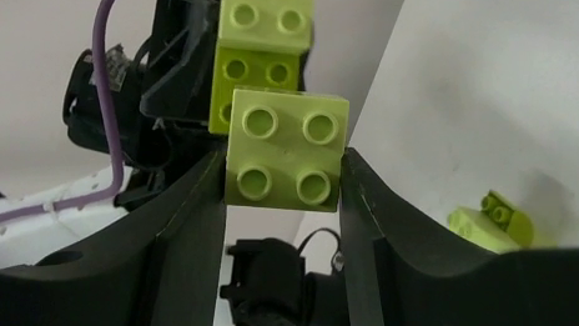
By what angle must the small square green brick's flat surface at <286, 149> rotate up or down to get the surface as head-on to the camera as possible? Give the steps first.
Normal (right, down, forward): (-0.03, 0.16, -0.99)
Result: Turn it up by 7°
